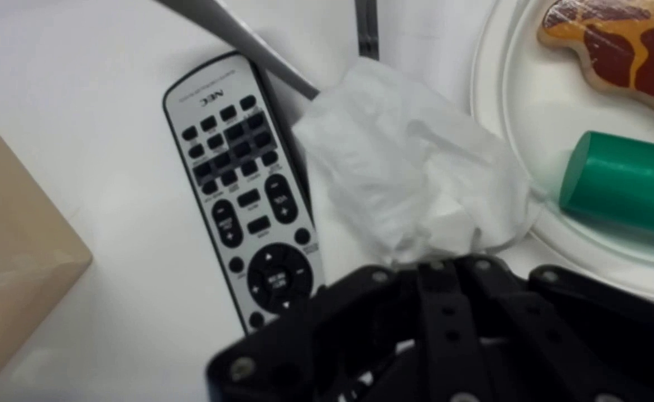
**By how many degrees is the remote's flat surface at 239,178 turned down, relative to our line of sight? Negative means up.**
-7

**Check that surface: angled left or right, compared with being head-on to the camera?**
left

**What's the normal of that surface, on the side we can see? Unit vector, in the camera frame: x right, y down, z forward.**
x=-0.31, y=-0.06, z=-0.95

